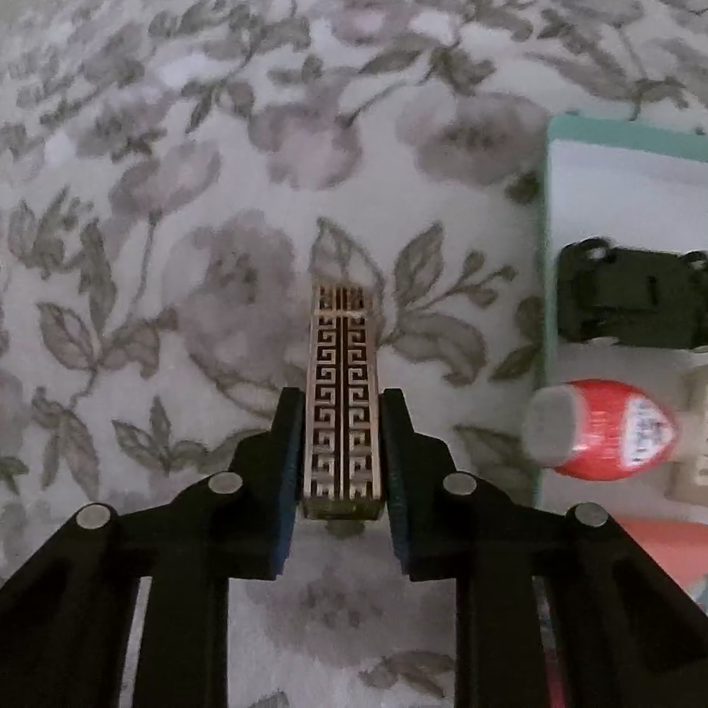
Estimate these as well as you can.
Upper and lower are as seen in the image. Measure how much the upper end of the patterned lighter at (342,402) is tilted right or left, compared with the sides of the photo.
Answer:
0°
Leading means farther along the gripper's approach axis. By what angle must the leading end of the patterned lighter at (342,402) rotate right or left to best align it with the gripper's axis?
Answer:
0°
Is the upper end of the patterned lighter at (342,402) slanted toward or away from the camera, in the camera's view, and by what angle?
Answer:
Away by 43°
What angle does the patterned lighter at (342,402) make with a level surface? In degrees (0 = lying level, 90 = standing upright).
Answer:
32°
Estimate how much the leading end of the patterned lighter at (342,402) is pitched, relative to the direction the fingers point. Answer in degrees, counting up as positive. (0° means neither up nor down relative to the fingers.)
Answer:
21
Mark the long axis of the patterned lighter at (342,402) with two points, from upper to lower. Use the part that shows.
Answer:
(341,281) and (343,521)
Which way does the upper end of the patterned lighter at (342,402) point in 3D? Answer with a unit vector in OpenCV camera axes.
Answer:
[-0.03, -0.70, 0.71]
